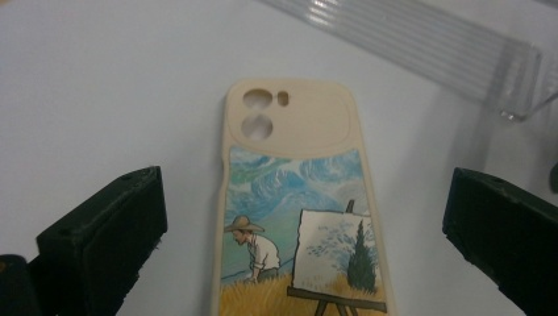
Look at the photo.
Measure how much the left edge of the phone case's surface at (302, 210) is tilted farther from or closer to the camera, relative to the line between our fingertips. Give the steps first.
Normal (right, down, forward): (0.08, -0.50, -0.86)
Line between the fingertips: (1.00, 0.00, 0.00)
Result: Closer by 5°.
